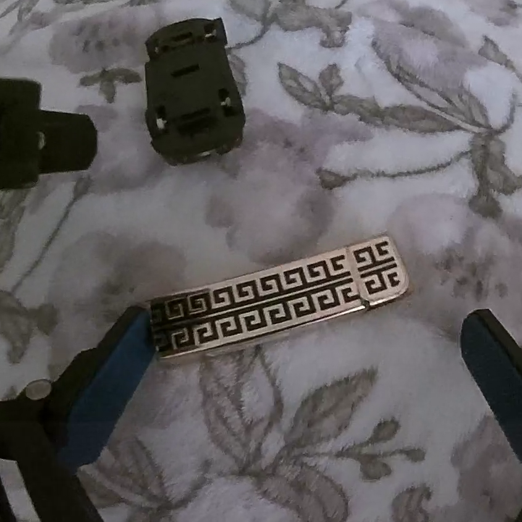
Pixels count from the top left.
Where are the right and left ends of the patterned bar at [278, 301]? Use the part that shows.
[402, 261] and [152, 334]
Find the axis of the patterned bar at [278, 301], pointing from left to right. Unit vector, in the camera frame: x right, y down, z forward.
(0.96, -0.28, -0.03)
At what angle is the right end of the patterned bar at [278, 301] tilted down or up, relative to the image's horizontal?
16° up
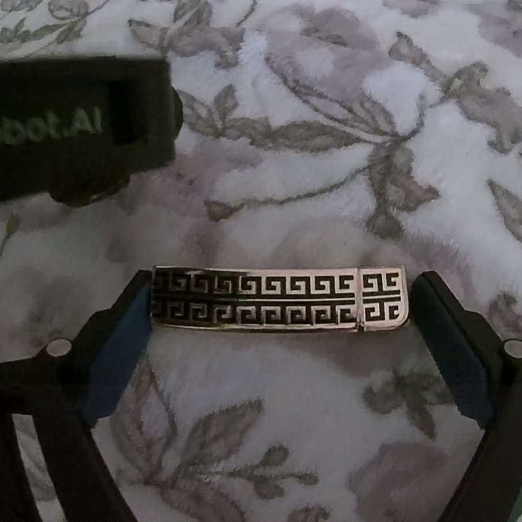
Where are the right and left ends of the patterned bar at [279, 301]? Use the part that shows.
[407, 293] and [151, 299]
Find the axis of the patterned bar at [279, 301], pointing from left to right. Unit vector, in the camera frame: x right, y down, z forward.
(1.00, -0.03, -0.09)
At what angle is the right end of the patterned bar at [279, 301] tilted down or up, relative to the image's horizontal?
1° up
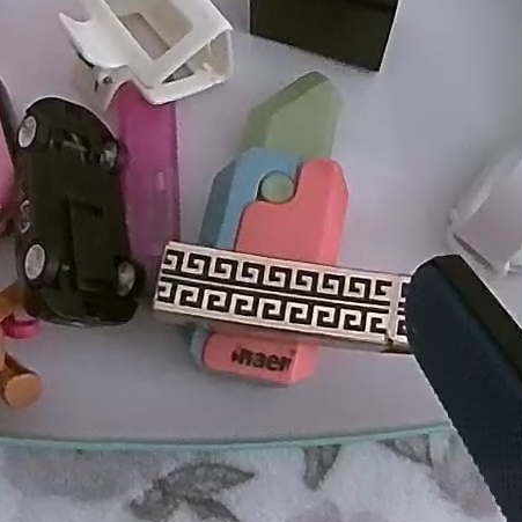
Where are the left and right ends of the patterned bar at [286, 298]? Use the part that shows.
[156, 272] and [415, 320]
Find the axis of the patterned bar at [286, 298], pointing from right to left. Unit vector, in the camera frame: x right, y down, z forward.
(-0.97, -0.21, -0.13)
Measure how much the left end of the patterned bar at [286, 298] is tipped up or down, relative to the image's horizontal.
11° up
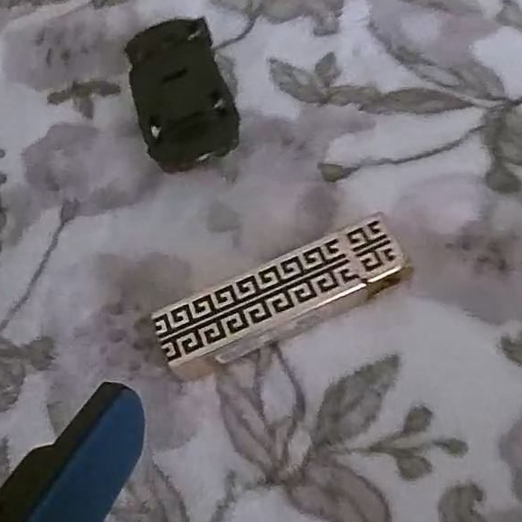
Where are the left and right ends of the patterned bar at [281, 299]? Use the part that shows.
[163, 353] and [399, 243]
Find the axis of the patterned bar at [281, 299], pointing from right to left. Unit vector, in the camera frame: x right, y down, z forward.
(-0.91, 0.41, -0.02)
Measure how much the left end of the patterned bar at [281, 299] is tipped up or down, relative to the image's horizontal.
25° down
